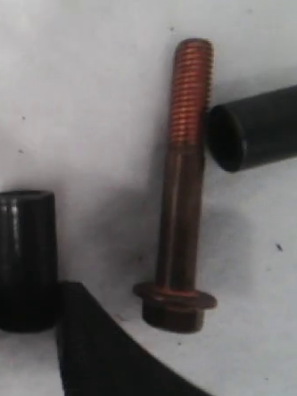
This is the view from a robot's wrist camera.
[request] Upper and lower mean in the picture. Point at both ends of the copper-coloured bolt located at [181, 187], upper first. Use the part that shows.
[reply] [193, 39] and [170, 331]
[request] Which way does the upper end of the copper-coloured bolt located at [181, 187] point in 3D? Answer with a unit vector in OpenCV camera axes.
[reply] [0.07, -1.00, -0.04]
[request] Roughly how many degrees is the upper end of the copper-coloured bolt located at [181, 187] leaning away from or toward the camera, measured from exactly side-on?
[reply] toward by 1 deg
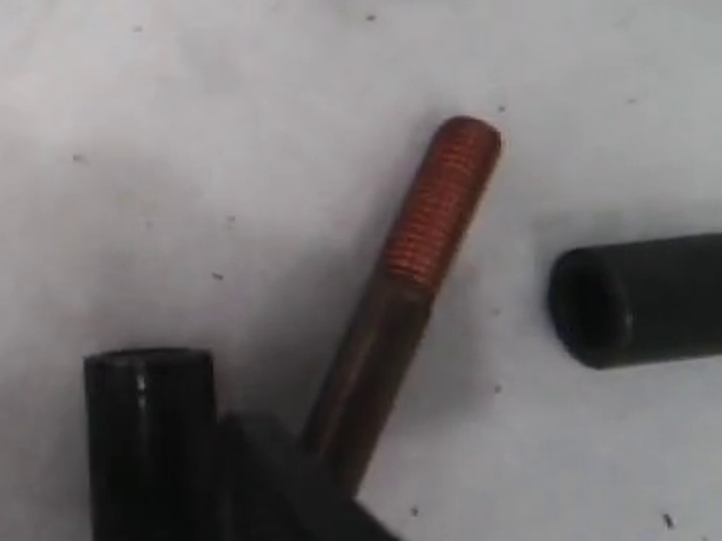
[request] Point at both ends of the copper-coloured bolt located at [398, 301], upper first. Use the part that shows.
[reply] [478, 120] and [321, 478]
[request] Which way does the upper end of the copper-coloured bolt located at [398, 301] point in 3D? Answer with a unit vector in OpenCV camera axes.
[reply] [0.39, -0.90, 0.22]
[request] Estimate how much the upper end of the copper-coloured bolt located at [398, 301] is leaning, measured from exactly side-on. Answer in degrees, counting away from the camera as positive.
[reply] 12
